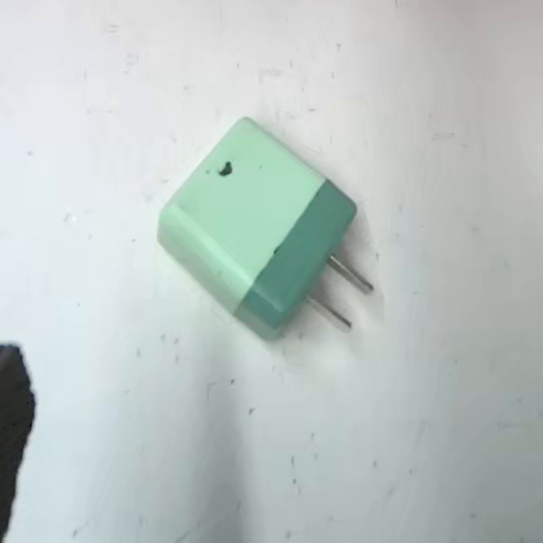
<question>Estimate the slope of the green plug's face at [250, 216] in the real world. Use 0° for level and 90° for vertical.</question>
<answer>9°</answer>
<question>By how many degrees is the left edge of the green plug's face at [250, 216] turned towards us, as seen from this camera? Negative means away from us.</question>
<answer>2</answer>
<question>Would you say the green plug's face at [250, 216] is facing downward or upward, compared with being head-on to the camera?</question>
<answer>upward</answer>
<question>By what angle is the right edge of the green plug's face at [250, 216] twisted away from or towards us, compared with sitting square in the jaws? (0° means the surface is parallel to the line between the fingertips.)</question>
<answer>away from us by 7°</answer>
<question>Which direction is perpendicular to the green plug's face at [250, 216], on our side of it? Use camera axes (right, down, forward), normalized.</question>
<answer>[0.06, -0.33, -0.94]</answer>
